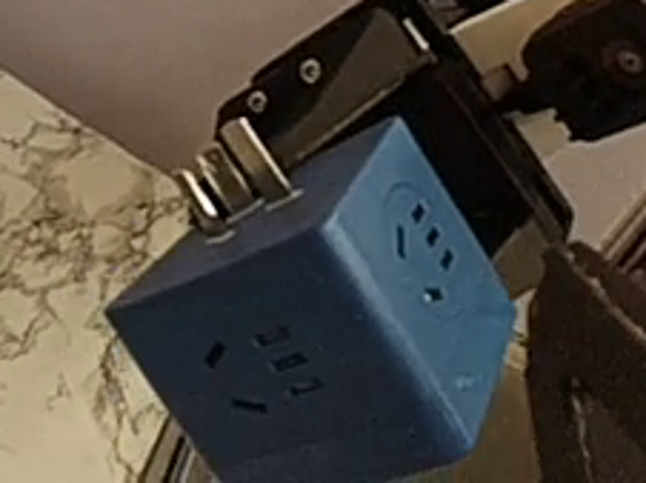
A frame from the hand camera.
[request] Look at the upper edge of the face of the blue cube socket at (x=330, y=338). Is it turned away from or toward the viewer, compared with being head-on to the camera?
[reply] Toward
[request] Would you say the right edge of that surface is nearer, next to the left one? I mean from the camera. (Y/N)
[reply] Y
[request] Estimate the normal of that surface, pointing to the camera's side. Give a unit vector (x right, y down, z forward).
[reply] x=-0.30, y=0.47, z=-0.83
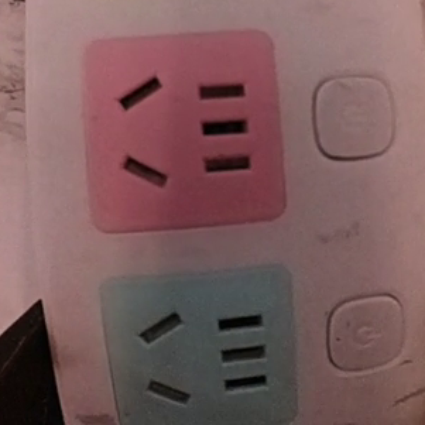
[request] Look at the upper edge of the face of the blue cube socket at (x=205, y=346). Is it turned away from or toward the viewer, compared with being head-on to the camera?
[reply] Toward
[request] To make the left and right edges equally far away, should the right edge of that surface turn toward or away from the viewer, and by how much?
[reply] Turn it 2° toward the viewer
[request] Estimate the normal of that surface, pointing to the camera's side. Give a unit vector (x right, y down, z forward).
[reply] x=0.05, y=0.14, z=-0.99
